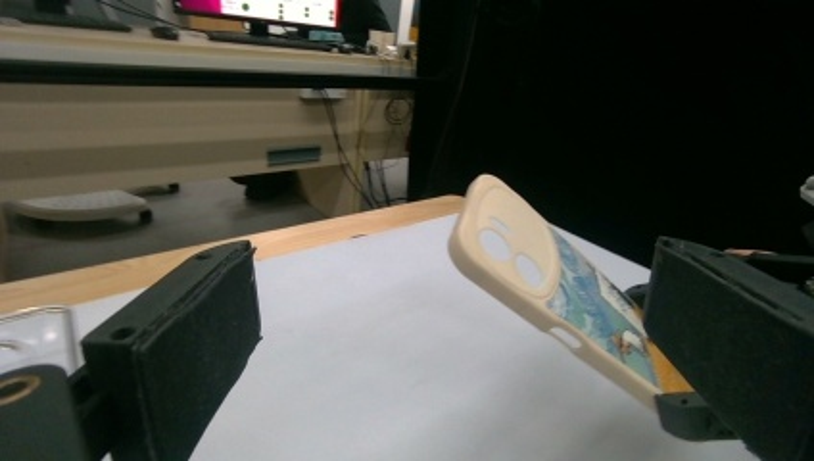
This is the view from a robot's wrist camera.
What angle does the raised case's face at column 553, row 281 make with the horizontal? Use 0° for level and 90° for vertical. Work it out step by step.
Normal (right, down, forward): (0.52, -0.59, -0.62)
Up: (0.12, -0.90, -0.43)
Result: 31°
